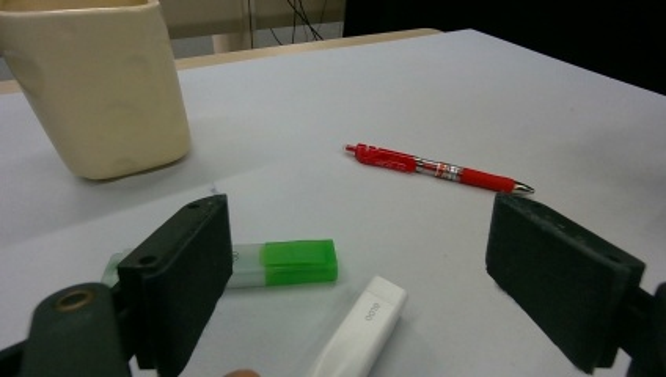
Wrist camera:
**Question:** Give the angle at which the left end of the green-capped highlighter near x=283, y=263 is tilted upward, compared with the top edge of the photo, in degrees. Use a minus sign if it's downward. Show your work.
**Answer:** Ends: left x=228, y=267; right x=336, y=259
Result: -4

